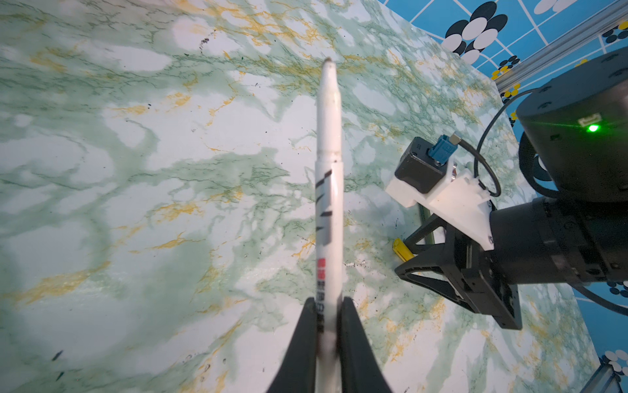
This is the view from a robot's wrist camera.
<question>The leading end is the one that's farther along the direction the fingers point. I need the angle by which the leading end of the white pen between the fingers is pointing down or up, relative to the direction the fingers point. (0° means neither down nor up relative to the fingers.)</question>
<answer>69 deg up.</answer>
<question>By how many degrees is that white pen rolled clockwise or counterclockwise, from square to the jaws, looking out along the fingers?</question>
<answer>1 deg clockwise.</answer>
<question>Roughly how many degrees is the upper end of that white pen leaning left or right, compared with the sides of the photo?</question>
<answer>1 deg right.</answer>
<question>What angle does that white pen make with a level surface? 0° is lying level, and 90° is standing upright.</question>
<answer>24 deg.</answer>
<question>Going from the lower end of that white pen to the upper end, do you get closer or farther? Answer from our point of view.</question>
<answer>Closer.</answer>
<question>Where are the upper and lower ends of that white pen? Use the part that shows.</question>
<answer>(330,58) and (327,392)</answer>
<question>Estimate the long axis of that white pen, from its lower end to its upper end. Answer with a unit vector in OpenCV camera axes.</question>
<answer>(0.00, -0.99, -0.16)</answer>
